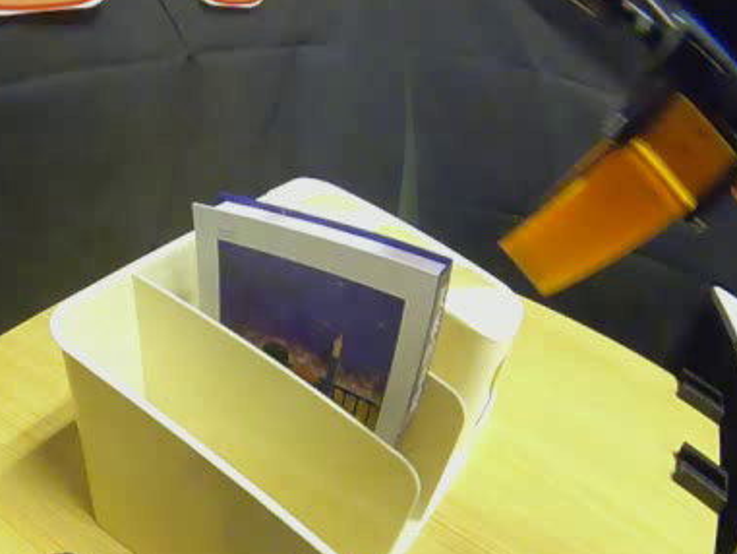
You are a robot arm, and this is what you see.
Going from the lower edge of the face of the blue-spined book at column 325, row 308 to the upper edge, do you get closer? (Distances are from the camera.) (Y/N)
Y

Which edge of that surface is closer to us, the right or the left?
Right

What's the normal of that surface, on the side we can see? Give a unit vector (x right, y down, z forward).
x=-0.37, y=0.32, z=-0.87

